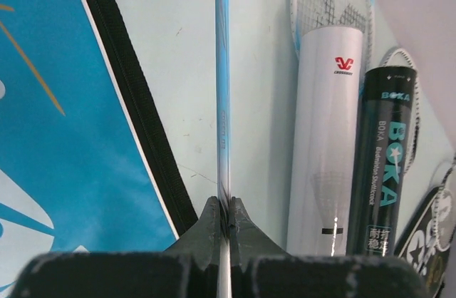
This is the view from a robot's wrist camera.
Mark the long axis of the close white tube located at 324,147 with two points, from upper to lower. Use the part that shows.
335,26 and 314,257
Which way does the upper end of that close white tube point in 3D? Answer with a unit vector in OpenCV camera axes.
x=0.07, y=-1.00, z=0.01
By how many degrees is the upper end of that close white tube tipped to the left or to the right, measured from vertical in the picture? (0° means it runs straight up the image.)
5° to the right
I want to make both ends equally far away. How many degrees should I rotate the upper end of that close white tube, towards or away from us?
Turn it 3° towards us
